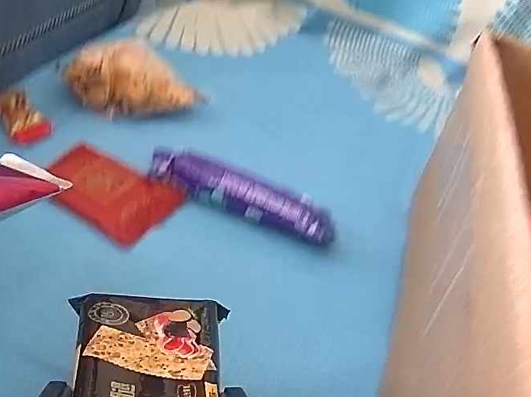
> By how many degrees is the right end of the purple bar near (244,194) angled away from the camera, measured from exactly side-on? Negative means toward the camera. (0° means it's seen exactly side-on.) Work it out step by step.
Ends: right (335,233); left (151,157)
Axis, left to right (right, down, forward): (0.92, 0.38, -0.07)
Result: -6
